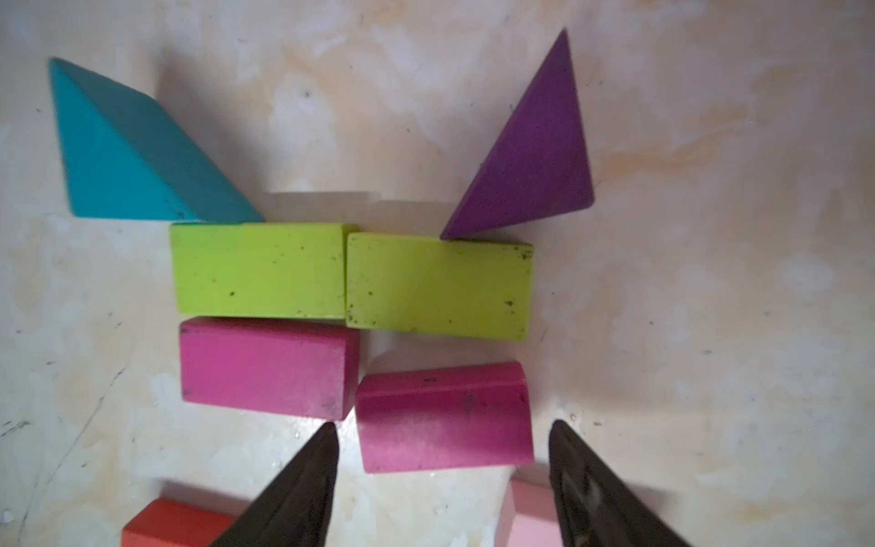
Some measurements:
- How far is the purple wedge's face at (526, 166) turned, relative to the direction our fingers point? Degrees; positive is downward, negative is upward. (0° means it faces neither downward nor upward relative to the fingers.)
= -21
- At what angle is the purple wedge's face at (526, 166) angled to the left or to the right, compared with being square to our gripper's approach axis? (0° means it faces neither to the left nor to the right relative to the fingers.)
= To the left by 6°.
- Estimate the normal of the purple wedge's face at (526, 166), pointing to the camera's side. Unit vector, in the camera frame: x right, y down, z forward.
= [-0.11, 0.11, -0.99]
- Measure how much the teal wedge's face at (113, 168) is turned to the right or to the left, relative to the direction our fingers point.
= To the left by 4°.
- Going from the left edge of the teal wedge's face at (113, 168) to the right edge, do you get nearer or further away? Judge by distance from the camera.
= Nearer.
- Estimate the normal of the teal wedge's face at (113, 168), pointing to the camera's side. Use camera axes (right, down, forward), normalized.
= [-0.08, 0.15, -0.99]
